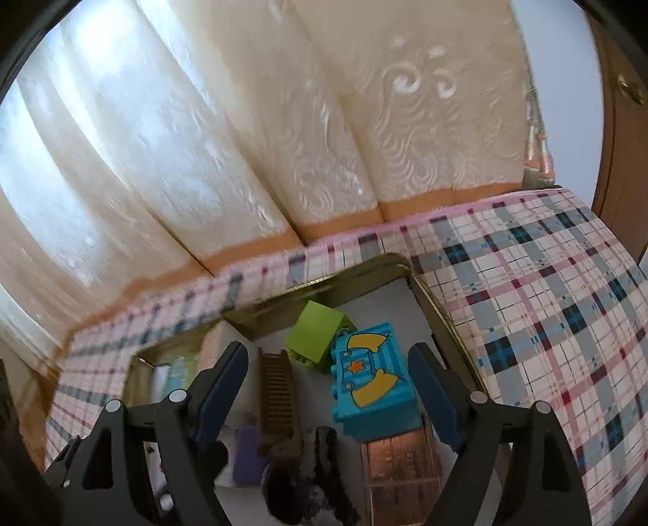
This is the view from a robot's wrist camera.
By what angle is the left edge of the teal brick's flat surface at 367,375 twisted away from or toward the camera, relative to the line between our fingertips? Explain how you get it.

Normal (right, down, forward): (-0.36, -0.85, -0.37)
Line between the fingertips: (1.00, 0.00, -0.01)
Result: 21° away.

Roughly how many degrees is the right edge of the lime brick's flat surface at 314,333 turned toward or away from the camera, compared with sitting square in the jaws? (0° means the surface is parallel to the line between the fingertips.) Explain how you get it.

Normal (right, down, forward): (-0.33, -0.56, -0.76)
Line between the fingertips: (1.00, 0.00, -0.01)
Result: 19° toward.

